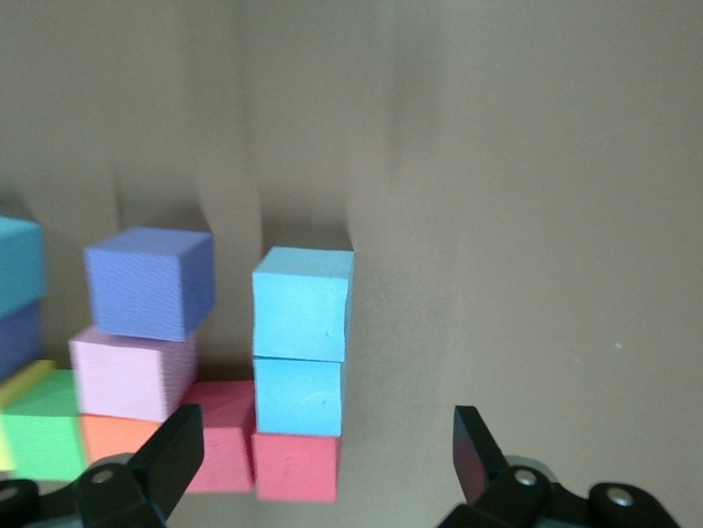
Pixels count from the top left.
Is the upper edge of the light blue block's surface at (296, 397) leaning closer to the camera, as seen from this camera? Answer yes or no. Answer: Yes
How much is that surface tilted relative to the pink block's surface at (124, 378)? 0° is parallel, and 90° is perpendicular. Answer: 5 degrees
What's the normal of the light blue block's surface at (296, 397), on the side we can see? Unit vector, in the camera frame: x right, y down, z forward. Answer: [-0.05, 0.38, -0.92]
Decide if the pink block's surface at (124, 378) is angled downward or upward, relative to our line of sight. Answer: Down
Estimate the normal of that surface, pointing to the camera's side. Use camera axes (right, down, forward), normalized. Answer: [-0.07, 0.29, -0.95]
